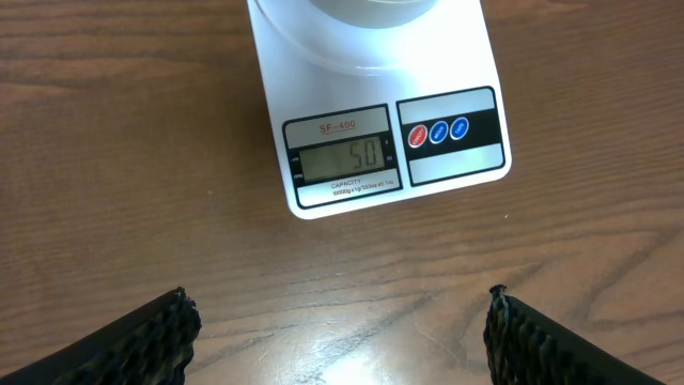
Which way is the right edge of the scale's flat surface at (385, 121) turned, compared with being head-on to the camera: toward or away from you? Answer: Away
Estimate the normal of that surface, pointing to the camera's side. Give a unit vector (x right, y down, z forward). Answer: (0.12, 0.02, -0.99)
